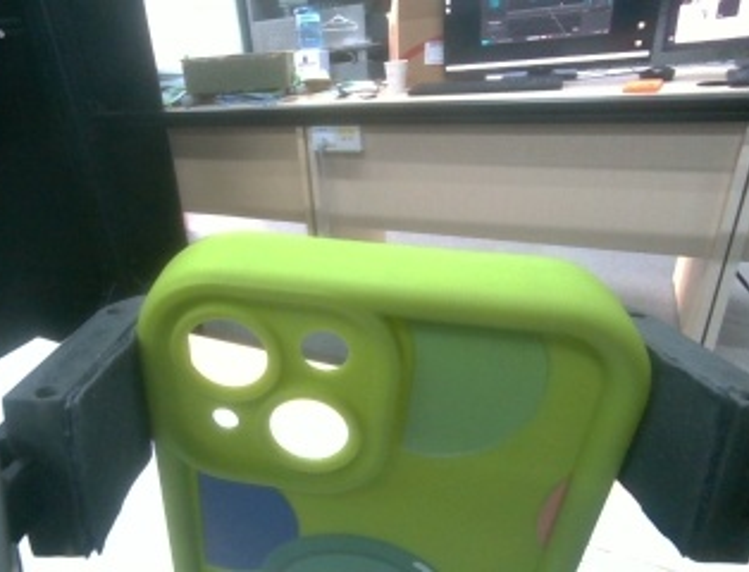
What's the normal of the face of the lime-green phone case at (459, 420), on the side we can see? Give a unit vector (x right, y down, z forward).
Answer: (-0.01, 0.34, -0.94)
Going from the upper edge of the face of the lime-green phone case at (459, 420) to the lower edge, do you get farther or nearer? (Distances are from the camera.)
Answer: farther
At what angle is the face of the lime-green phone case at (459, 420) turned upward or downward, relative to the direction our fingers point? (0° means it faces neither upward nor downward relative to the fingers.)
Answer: downward by 2 deg
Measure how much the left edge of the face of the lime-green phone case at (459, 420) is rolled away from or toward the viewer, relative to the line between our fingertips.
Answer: away from the viewer by 7 deg
